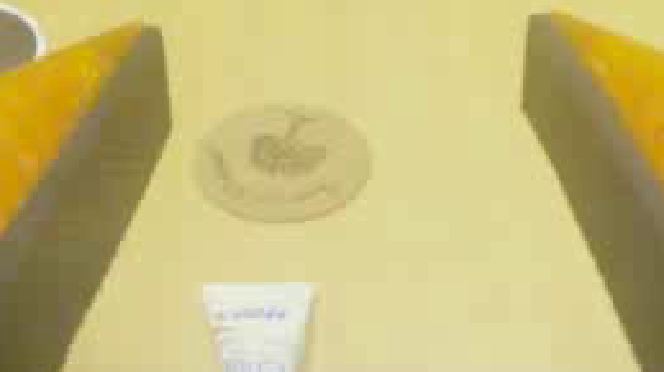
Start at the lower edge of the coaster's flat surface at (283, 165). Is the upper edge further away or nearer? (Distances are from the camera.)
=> Further away
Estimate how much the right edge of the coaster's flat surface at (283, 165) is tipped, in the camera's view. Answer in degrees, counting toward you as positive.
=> 5
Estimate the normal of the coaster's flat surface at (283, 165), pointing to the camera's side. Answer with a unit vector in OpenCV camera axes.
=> [-0.04, -0.55, -0.83]
